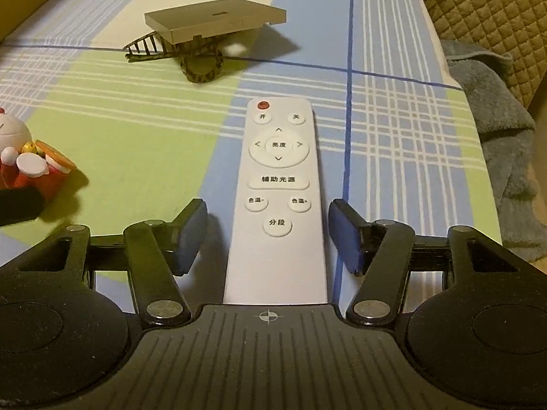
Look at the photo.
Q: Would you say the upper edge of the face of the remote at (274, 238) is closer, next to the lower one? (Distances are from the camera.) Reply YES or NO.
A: NO
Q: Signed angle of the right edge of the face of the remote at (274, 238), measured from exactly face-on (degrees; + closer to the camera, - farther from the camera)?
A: 1
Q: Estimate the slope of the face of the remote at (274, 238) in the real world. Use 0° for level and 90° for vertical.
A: 4 deg.
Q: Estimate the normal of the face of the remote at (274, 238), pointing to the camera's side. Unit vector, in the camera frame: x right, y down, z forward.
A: [-0.01, -0.55, -0.83]
